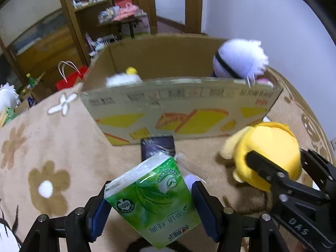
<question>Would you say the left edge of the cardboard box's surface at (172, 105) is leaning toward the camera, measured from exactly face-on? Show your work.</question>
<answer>Normal (right, down, forward): x=0.11, y=0.82, z=-0.56
Result: yes</answer>
